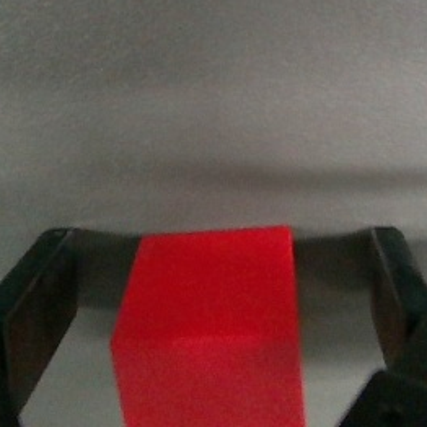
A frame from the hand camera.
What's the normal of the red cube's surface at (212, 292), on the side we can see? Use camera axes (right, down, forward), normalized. x=-0.10, y=-0.80, z=-0.59
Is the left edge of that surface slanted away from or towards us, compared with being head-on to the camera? Away.
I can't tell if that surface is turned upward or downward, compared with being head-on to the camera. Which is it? Up.
